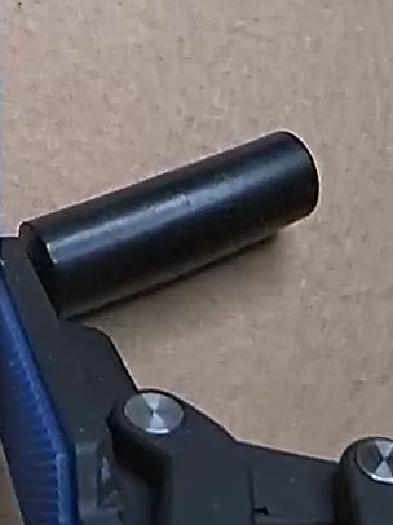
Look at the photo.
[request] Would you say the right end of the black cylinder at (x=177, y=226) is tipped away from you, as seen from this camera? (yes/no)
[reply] yes
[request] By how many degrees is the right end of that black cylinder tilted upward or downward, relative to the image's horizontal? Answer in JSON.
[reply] {"direction": "up", "degrees": 23}
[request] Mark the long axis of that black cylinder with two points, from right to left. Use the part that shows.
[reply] (x=315, y=163) and (x=35, y=283)
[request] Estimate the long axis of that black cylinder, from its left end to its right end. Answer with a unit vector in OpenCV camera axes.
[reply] (0.82, -0.34, 0.45)
